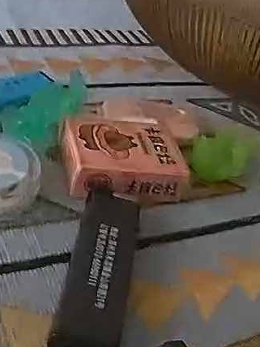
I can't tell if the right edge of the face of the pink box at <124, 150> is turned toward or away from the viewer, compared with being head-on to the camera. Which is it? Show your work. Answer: Normal (right, down, forward): [0.26, -0.76, -0.59]
Result: Away from the viewer
